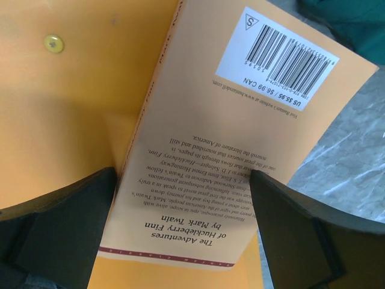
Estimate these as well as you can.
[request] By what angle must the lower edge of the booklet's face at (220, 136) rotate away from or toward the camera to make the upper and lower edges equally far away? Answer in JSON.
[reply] {"turn": "toward", "degrees": 28}
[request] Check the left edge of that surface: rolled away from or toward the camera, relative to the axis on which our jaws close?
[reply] toward
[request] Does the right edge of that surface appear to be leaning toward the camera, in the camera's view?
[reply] no
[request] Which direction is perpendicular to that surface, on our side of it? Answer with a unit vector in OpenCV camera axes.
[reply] x=0.18, y=0.47, z=-0.86
